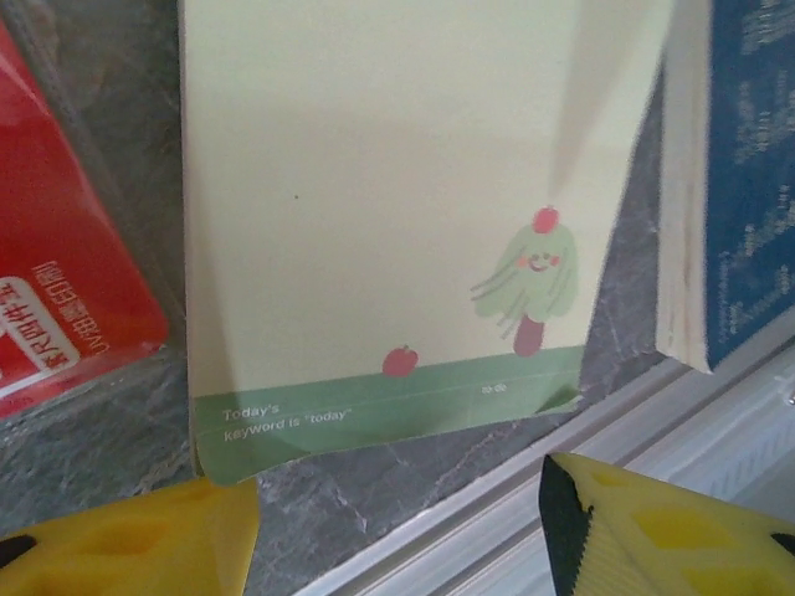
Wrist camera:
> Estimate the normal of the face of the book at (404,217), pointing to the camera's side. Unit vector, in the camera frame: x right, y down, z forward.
x=0.46, y=0.36, z=-0.81
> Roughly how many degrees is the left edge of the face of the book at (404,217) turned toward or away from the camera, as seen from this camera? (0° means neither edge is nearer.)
29° toward
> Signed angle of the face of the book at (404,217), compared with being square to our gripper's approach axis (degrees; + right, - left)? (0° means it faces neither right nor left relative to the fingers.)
28
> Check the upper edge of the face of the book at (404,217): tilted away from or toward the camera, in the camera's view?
toward
